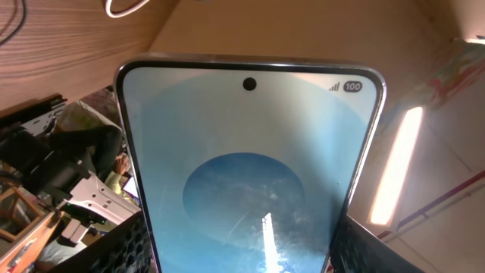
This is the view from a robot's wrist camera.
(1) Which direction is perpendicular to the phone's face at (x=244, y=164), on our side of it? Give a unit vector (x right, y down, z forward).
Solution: x=-0.01, y=0.42, z=-0.91
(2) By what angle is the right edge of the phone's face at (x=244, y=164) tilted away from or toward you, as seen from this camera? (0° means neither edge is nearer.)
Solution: 0 degrees
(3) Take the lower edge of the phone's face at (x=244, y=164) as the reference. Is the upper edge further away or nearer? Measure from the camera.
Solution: Nearer
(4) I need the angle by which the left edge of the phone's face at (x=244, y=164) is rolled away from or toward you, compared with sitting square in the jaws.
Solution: 0 degrees
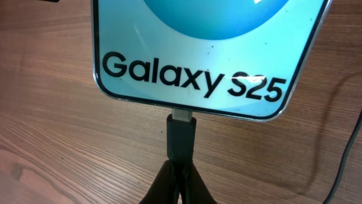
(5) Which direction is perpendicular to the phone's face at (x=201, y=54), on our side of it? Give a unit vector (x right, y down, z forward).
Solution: x=-0.06, y=0.35, z=-0.94
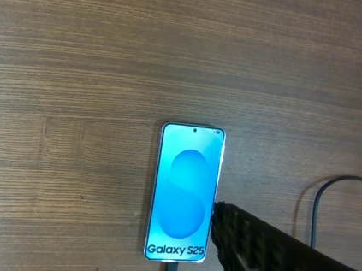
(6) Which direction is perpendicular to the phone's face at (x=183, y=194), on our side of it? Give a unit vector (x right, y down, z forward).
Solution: x=0.43, y=0.14, z=-0.89
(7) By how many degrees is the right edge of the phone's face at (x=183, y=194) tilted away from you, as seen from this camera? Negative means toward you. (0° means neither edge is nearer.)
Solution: 27
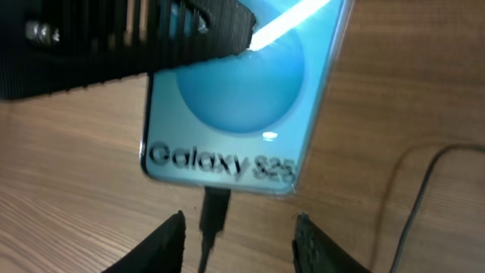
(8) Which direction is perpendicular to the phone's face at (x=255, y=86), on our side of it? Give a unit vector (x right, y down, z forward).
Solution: x=0.05, y=0.26, z=-0.96
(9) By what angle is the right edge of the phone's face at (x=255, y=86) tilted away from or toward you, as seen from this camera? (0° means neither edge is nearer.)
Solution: Away by 6 degrees
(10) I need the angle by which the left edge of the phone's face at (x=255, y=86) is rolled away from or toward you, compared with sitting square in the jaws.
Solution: Toward by 3 degrees
